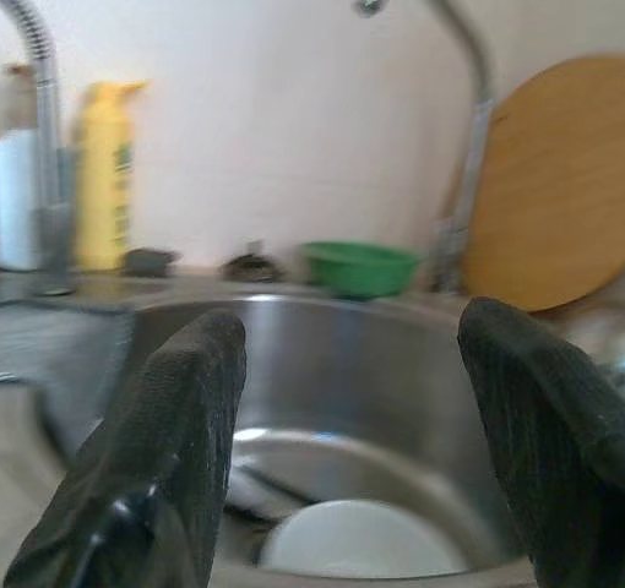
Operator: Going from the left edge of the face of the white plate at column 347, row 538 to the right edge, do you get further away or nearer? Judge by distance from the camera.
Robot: Further away
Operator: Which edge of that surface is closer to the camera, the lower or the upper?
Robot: Lower
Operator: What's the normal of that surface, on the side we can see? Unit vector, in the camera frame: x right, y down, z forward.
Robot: (0.08, -0.86, -0.51)
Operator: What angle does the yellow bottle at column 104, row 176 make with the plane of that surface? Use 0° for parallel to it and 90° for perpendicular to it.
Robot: 71°
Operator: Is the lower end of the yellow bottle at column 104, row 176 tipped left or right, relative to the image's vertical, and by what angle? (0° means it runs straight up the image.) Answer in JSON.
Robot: {"direction": "left", "degrees": 1}
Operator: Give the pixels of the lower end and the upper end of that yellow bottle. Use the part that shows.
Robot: column 102, row 273 and column 106, row 72
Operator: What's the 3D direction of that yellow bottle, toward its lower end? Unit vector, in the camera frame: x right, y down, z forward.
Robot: (-0.10, 0.97, 0.21)
